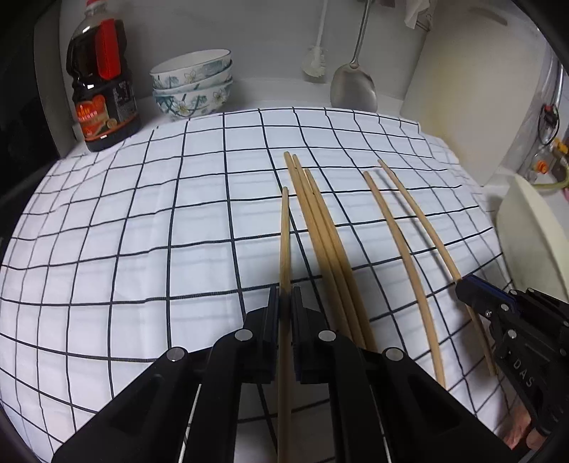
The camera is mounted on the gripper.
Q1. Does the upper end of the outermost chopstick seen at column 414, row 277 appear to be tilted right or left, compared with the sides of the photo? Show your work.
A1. Ends: upper column 365, row 171; lower column 442, row 389
Result: Left.

